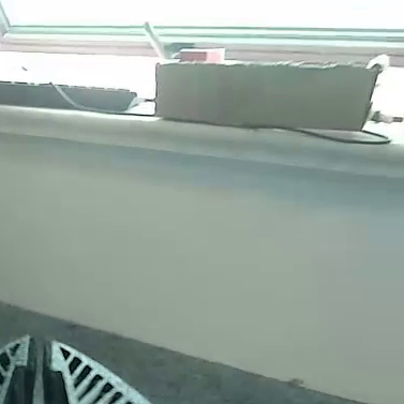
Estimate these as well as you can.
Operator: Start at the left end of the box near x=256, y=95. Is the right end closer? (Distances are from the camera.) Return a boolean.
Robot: true
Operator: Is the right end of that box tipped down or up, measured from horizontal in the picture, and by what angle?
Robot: down by 3 degrees
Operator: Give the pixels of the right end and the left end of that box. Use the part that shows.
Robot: x=372, y=101 and x=154, y=90
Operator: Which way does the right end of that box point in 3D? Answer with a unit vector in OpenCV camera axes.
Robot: (0.95, 0.17, -0.27)
